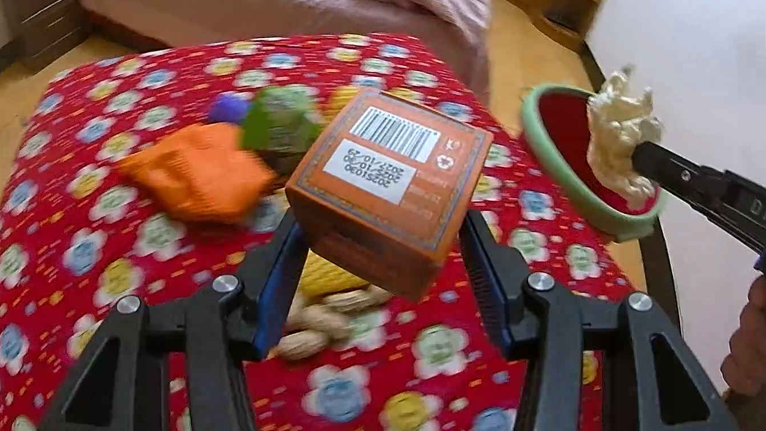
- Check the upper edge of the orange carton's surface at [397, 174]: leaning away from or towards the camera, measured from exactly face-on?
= Away
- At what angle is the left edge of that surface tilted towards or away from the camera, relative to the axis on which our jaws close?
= 2 degrees away
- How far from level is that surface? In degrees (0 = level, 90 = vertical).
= 17 degrees
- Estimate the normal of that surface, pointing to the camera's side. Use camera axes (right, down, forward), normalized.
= [-0.03, -0.41, -0.91]
